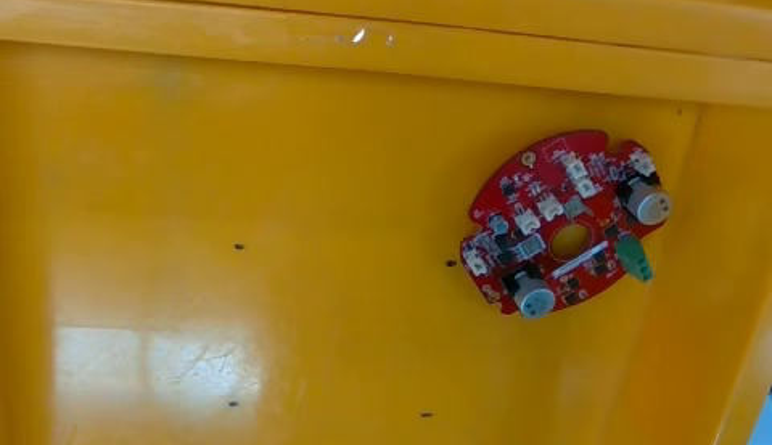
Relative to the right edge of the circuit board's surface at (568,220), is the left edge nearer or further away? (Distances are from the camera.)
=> nearer
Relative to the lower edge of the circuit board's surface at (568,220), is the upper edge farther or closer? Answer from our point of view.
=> closer
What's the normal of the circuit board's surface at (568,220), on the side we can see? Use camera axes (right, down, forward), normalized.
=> x=0.20, y=0.52, z=-0.83
